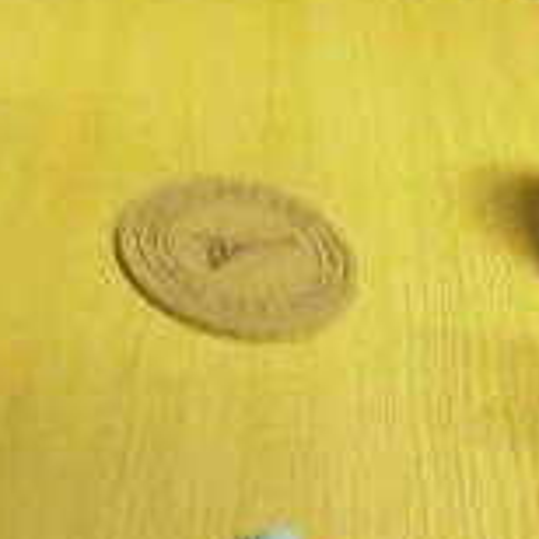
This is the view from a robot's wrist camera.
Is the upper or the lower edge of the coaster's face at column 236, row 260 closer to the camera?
Lower
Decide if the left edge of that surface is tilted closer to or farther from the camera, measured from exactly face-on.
Closer
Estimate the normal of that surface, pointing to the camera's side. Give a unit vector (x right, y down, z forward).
(0.24, -0.74, -0.63)
